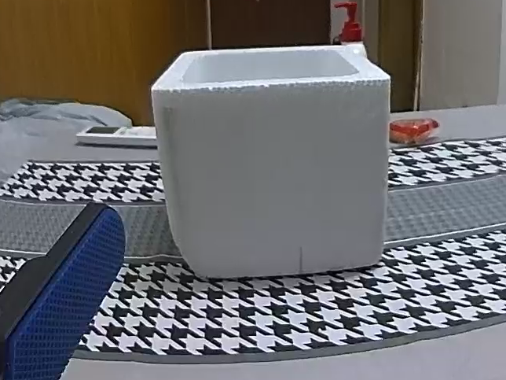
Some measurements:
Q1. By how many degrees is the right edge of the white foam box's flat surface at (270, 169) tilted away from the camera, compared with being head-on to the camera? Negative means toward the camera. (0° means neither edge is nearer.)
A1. 3

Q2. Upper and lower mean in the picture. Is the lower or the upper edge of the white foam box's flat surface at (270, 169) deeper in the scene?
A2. Lower

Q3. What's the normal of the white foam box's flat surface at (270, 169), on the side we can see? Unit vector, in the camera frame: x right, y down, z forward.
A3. [0.02, 0.42, -0.91]

